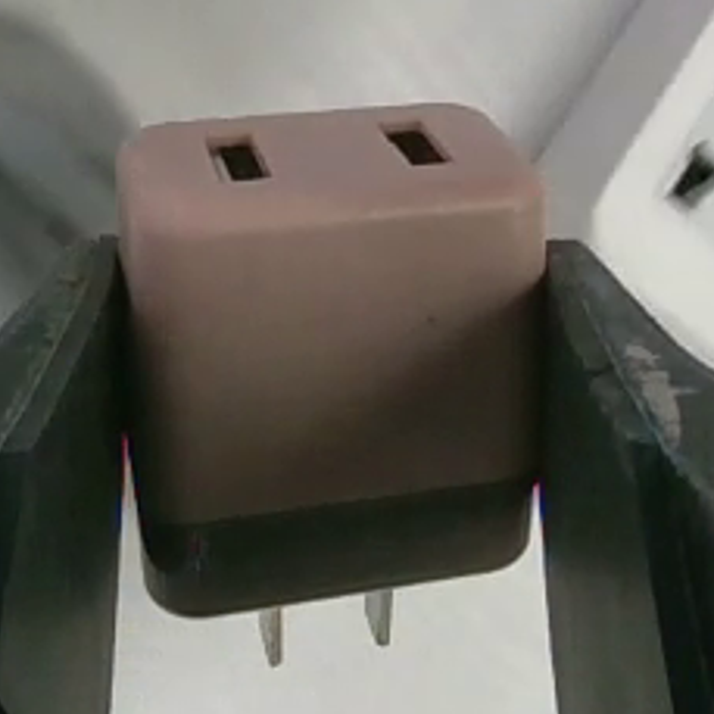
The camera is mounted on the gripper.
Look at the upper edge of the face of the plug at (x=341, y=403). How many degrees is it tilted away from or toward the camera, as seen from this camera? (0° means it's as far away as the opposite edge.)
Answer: 33° toward
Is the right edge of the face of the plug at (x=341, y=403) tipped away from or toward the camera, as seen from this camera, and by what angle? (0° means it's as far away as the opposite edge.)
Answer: 15° away
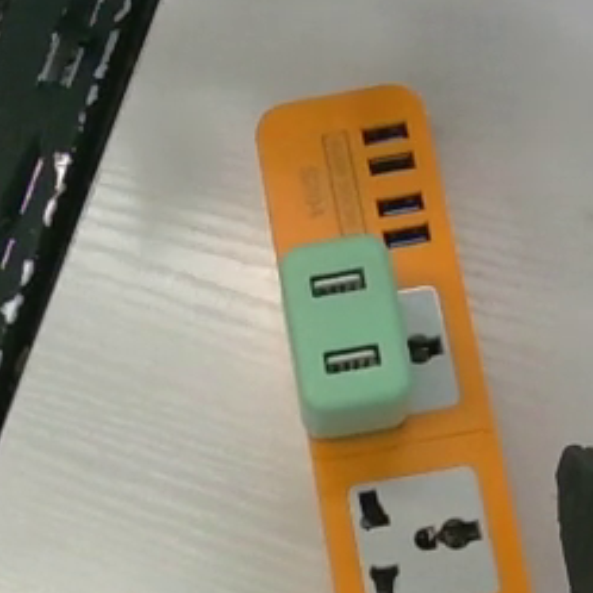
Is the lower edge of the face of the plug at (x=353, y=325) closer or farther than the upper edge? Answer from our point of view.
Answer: closer
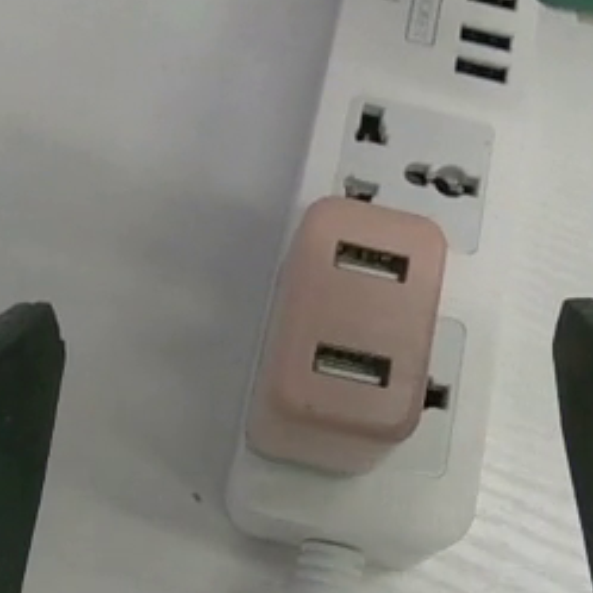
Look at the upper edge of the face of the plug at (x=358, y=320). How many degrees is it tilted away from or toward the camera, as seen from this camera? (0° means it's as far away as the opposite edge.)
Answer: 15° away
